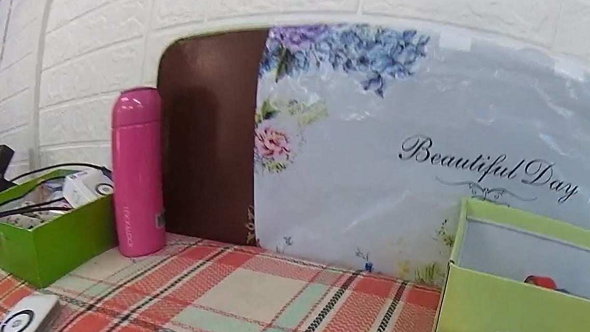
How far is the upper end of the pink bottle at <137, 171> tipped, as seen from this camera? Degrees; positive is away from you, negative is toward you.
-7
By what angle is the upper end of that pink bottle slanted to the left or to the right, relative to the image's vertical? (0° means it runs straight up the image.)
4° left
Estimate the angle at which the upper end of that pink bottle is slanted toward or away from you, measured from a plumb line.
4° away
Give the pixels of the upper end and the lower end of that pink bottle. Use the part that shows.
<136, 88> and <146, 254>
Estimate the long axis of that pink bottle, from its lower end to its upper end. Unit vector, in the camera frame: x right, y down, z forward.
[0.01, -0.99, -0.15]
